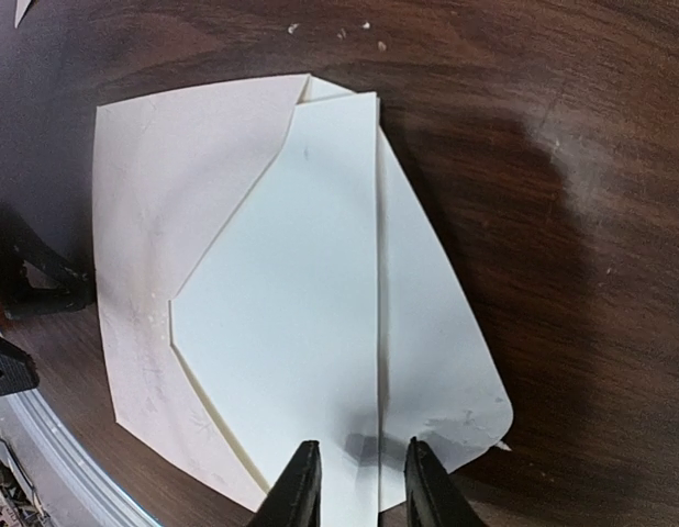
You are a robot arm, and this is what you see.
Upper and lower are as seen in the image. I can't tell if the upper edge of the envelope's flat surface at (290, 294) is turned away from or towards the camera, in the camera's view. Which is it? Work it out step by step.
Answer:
Normal (right, down, forward): [-0.45, 0.17, -0.88]
Result: Towards the camera
